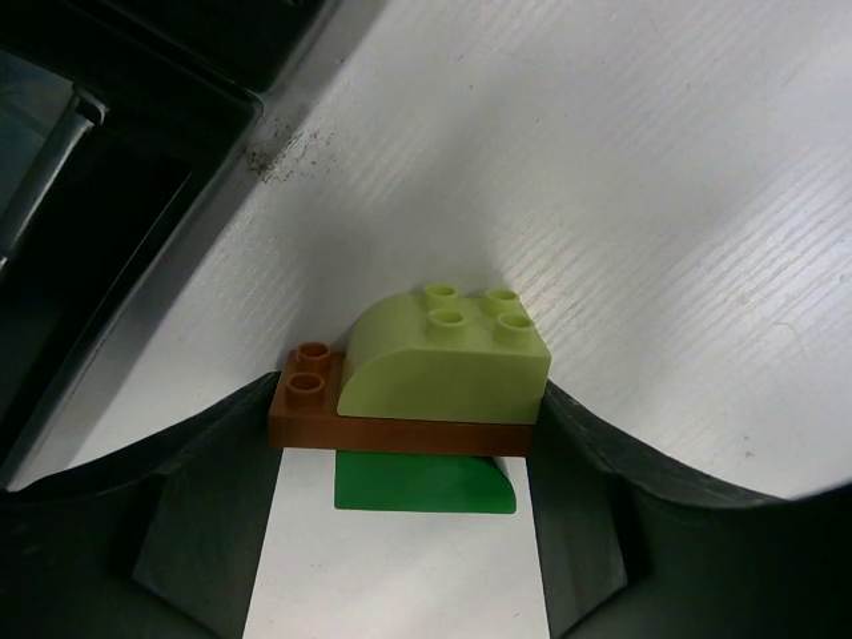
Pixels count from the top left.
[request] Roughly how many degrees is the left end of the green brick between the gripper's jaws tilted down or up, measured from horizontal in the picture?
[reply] 2 degrees up.
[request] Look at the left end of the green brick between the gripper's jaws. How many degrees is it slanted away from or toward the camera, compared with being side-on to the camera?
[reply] 6 degrees toward.
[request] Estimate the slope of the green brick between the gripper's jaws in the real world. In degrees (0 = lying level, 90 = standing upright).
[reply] 2 degrees.
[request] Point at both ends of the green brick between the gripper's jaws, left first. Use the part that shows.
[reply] 333,481 and 515,488
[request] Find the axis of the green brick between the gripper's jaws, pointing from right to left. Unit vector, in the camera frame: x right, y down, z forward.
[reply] (-0.99, -0.06, -0.09)
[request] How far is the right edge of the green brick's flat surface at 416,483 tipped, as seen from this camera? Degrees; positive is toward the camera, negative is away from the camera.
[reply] -3
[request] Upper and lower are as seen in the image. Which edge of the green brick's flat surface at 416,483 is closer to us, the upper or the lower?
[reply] Upper.
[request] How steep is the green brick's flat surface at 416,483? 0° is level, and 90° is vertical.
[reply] 7 degrees.
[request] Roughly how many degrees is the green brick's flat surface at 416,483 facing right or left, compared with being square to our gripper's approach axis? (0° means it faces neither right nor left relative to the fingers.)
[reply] 4 degrees right.
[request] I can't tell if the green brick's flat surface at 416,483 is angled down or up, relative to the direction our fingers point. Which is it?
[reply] Up.
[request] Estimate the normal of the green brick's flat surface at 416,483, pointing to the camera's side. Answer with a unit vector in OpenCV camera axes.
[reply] (0.06, 0.31, -0.95)
